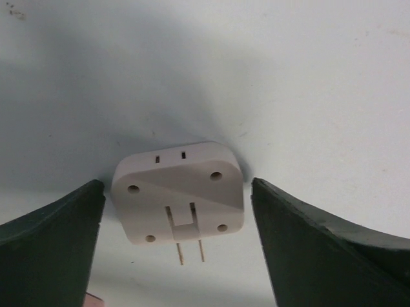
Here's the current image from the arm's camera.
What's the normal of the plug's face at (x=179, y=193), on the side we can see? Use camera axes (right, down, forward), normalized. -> [0.11, 0.53, -0.84]
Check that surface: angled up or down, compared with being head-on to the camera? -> down
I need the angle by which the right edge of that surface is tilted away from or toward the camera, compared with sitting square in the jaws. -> 2° away from the camera
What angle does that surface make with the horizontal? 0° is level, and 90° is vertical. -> 1°
